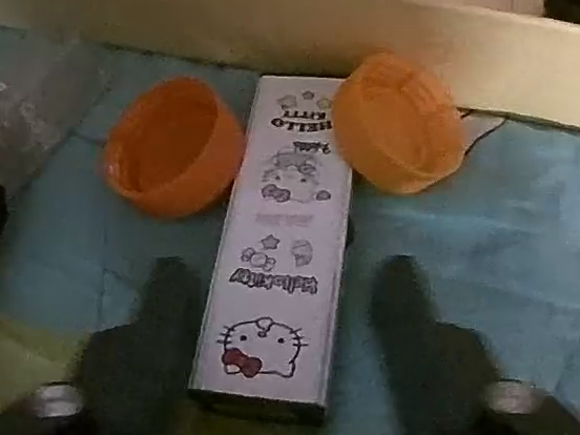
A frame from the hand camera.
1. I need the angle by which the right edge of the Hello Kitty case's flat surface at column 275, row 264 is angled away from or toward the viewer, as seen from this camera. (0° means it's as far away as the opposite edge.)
Toward by 5°
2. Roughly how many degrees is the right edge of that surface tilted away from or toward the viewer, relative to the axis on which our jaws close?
Toward by 4°
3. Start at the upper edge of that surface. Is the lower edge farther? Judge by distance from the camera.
No
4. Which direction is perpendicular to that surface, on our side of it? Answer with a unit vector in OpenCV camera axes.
(-0.06, -0.49, -0.87)
